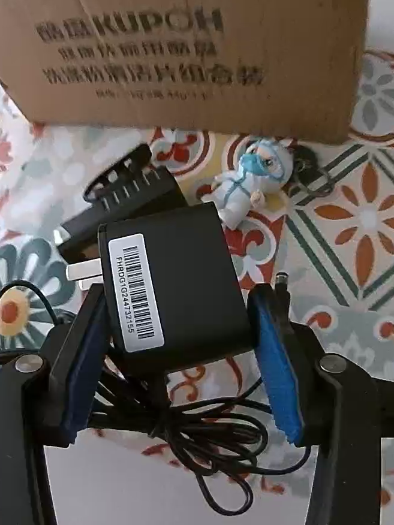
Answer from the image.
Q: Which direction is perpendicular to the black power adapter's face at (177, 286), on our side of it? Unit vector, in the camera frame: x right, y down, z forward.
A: x=-0.05, y=-0.44, z=-0.90
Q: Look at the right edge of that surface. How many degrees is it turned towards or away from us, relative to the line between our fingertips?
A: 5 degrees towards
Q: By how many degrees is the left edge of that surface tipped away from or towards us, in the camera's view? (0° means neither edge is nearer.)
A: 6 degrees away
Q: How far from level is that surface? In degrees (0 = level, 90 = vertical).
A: 9 degrees
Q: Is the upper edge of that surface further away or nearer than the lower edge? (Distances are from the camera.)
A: further away
